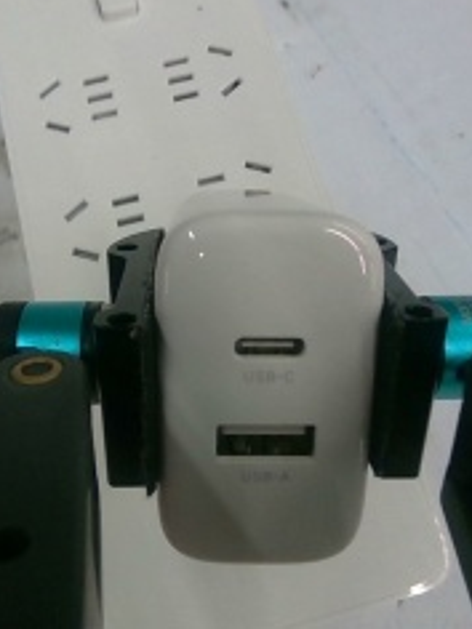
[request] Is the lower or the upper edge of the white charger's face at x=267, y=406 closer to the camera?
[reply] The upper edge
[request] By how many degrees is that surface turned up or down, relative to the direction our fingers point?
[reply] Up by 6 degrees
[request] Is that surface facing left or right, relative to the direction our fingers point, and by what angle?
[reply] 0 degrees
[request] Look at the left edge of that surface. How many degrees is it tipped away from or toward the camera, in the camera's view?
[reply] Toward the camera by 7 degrees
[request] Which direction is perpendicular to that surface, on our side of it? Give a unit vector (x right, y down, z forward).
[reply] x=0.06, y=0.21, z=-0.98
